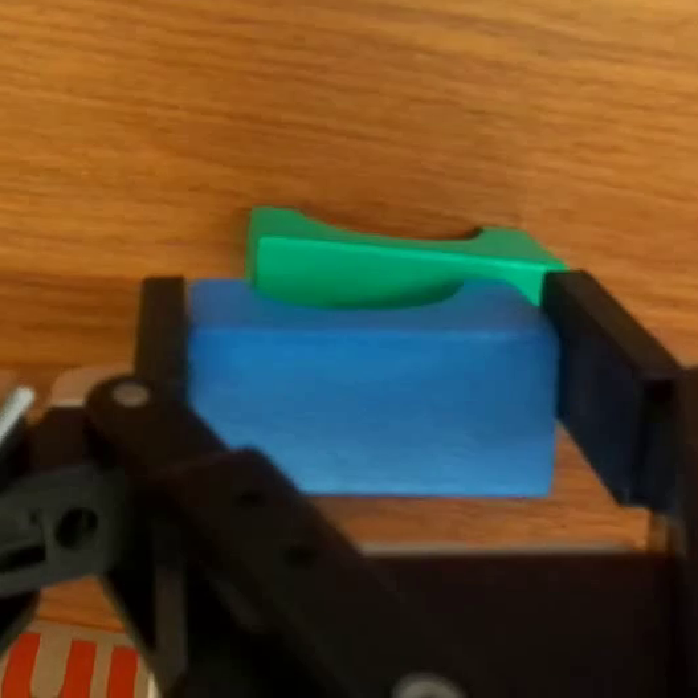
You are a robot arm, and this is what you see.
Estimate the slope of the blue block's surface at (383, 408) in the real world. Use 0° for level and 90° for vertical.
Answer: 7 degrees
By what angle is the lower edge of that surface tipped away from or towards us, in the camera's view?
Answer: Away by 18 degrees
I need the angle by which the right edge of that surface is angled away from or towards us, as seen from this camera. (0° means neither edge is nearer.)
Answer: Away by 9 degrees
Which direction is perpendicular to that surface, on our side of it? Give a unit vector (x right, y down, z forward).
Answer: (0.12, 0.26, -0.96)
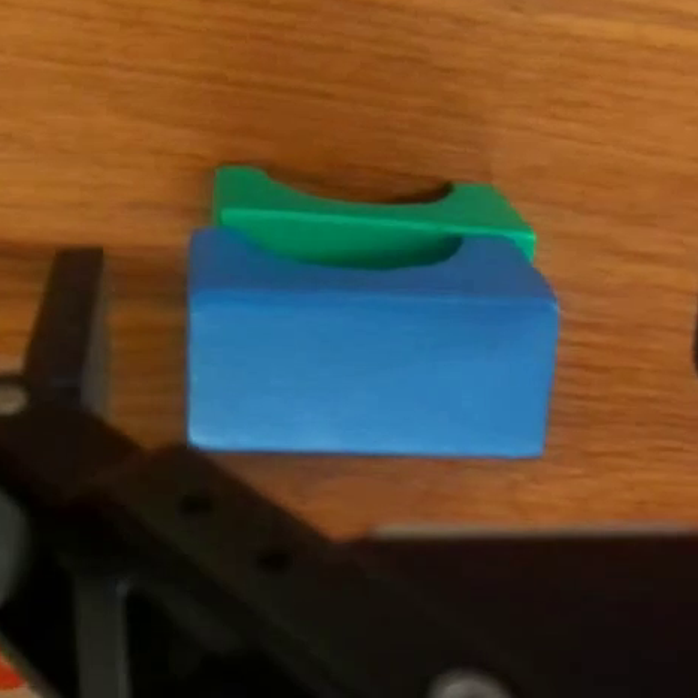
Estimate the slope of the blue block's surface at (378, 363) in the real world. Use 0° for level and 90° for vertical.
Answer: 3 degrees
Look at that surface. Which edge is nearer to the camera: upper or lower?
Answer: Upper
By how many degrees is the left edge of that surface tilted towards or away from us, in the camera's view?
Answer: Towards by 8 degrees
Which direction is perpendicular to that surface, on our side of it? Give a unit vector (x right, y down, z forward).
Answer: (0.10, 0.44, -0.89)
